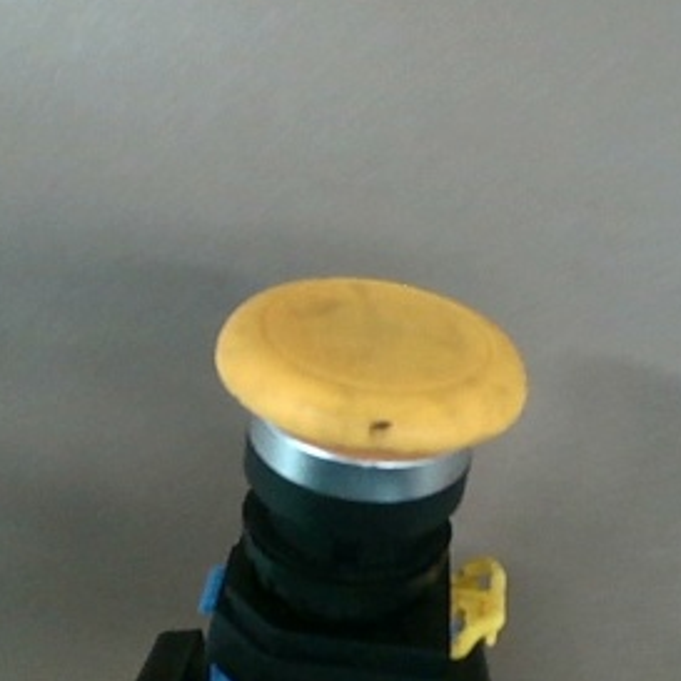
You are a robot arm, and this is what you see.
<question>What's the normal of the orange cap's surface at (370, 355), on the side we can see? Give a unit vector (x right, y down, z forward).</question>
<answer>(0.07, -0.86, -0.50)</answer>
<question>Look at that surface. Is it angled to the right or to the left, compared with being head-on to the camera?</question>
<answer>right</answer>
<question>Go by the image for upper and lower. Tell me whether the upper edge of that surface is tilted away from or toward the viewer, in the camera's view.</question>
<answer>away</answer>
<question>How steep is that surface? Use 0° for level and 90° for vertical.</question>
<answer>67°</answer>
